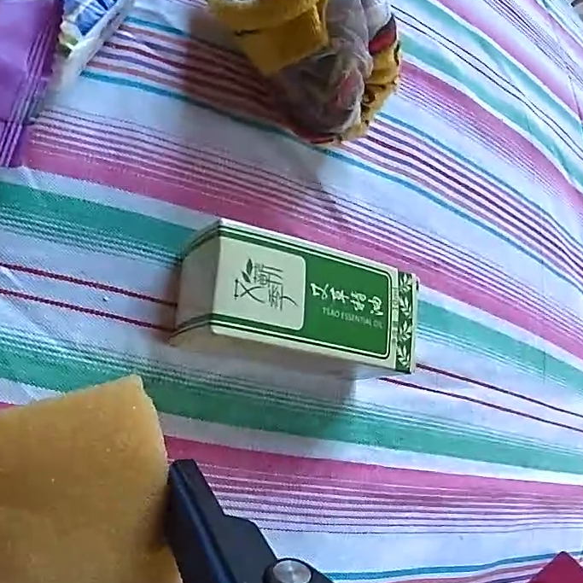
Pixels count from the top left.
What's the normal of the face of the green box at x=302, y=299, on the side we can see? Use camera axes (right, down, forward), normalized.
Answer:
x=0.48, y=-0.18, z=-0.86
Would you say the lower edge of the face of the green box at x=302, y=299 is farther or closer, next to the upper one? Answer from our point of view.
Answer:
Closer.
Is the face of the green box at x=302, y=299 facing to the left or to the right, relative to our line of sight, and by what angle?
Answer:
To the right by 30°.
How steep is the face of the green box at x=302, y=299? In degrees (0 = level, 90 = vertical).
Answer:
2°.
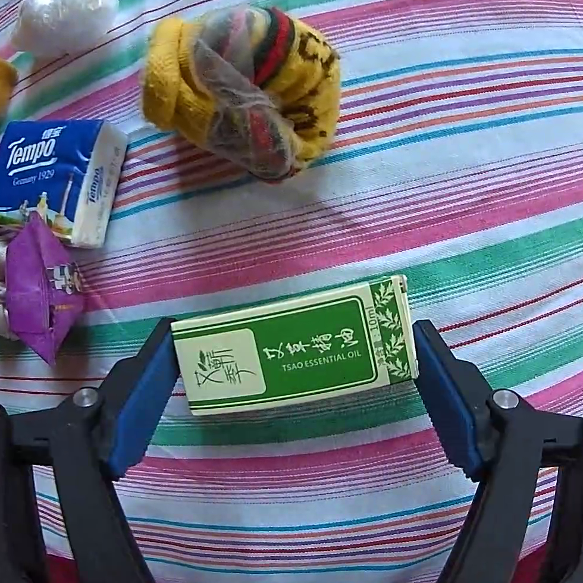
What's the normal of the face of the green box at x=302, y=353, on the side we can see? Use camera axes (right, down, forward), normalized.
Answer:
x=-0.15, y=-0.02, z=-0.99
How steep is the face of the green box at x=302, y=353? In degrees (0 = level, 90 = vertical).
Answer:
4°.
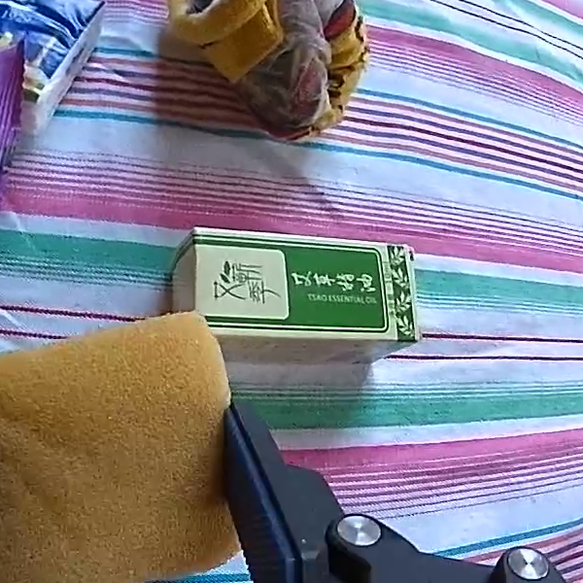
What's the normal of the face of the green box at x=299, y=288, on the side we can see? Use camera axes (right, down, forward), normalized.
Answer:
x=0.37, y=-0.24, z=-0.90
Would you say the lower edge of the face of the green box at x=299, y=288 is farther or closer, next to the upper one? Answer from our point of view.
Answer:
Closer.
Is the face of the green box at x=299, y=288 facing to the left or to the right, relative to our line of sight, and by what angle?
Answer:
To the right by 23°.
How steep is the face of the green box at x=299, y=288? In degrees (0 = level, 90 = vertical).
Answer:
2°.
